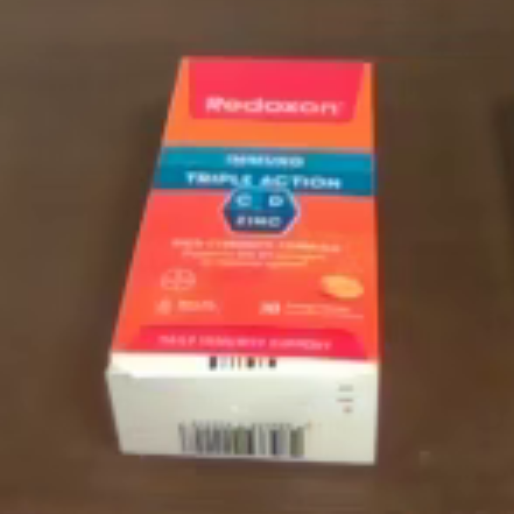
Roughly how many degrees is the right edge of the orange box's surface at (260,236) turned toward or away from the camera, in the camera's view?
Toward by 2 degrees.
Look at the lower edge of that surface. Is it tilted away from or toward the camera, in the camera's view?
Toward.
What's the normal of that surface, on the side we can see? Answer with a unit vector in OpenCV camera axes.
(-0.02, -0.75, -0.67)
